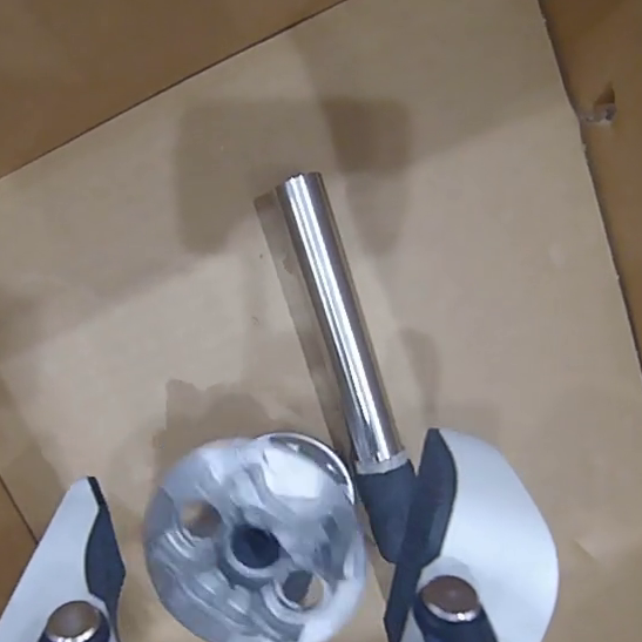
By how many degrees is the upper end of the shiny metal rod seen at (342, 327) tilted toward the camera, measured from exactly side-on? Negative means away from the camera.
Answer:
2
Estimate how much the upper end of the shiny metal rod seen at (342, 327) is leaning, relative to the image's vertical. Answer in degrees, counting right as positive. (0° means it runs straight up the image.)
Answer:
-17
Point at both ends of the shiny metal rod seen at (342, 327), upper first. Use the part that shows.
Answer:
(294, 176) and (386, 471)
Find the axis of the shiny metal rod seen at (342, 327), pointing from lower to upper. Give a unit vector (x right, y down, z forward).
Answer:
x=-0.31, y=-0.95, z=-0.02
